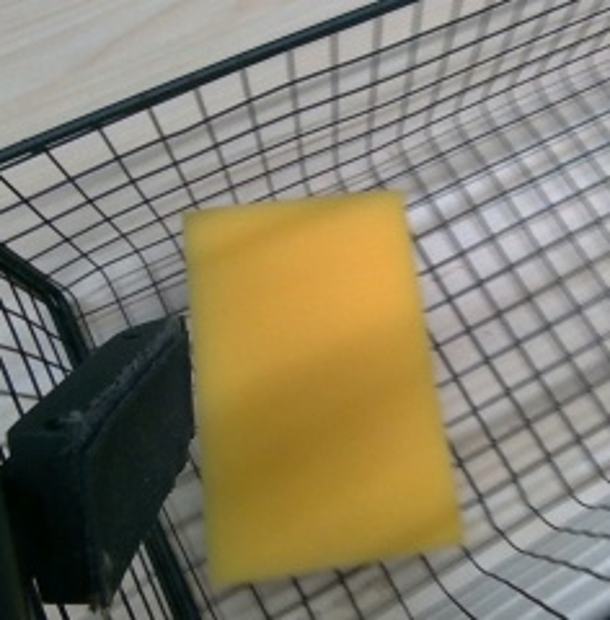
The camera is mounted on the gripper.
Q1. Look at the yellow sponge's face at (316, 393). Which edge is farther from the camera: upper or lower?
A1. upper

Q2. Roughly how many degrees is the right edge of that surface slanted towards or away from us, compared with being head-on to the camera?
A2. 1° towards

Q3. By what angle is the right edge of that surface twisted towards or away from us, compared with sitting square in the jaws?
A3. 3° away

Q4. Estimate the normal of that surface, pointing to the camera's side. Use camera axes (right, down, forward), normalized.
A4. x=-0.04, y=-0.29, z=-0.96

